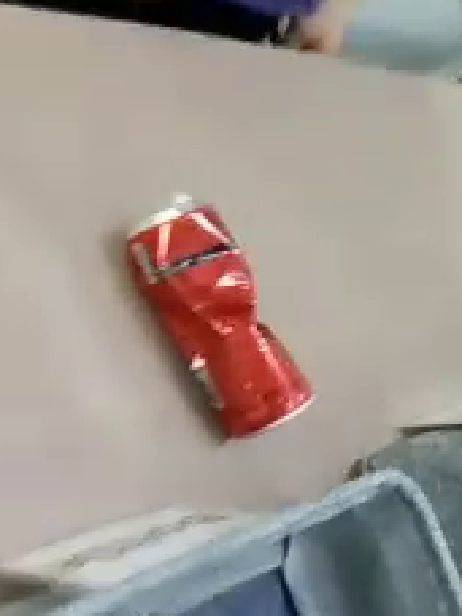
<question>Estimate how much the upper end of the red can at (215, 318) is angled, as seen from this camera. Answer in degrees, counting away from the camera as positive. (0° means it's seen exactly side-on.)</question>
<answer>1</answer>
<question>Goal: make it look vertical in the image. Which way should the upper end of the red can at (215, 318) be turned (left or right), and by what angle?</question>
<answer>Turn it 29 degrees right.</answer>
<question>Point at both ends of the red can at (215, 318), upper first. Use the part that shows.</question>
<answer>(156, 210) and (274, 425)</answer>
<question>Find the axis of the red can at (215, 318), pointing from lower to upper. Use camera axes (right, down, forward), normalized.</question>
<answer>x=-0.48, y=-0.88, z=0.03</answer>
